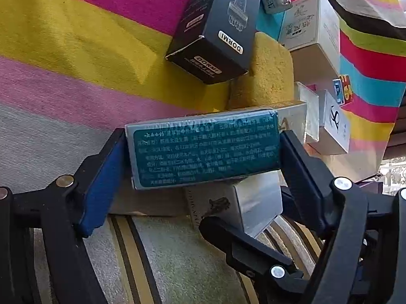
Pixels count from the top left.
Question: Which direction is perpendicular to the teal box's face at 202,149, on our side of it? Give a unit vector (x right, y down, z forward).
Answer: x=0.07, y=0.17, z=-0.98

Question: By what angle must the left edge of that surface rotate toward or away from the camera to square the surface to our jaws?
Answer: Turn it 3 degrees away from the camera

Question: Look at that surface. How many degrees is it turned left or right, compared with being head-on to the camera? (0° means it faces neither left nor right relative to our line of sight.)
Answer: 4 degrees right

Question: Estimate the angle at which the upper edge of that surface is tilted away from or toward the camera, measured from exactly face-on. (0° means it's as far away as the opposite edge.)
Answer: 9 degrees toward

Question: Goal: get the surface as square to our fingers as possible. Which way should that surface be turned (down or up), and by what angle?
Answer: Turn it 26 degrees down

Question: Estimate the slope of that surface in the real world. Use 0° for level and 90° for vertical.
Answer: 36 degrees

